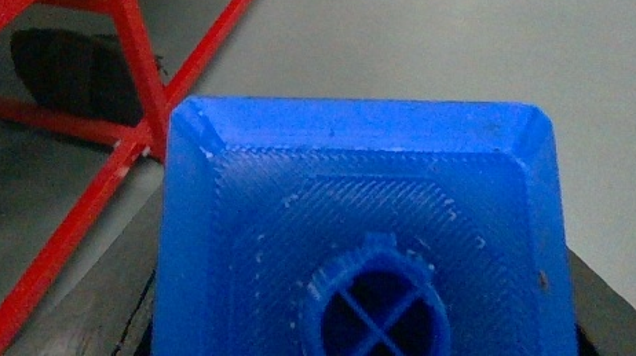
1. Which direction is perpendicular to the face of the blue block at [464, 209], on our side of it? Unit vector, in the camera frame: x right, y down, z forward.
x=0.03, y=0.18, z=-0.98
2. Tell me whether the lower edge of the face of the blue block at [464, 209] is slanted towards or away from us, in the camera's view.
Away from us.
